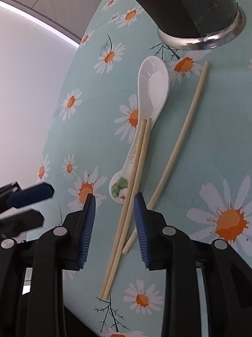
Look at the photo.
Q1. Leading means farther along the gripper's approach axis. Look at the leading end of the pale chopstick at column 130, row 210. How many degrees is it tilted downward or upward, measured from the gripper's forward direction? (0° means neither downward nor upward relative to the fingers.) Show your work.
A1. Ends: upper column 150, row 118; lower column 104, row 299
Axis, lower to upper (right, down, forward): (0.22, -0.98, 0.01)
Fingers: (-0.07, -0.32, 0.94)
Result: 71° up

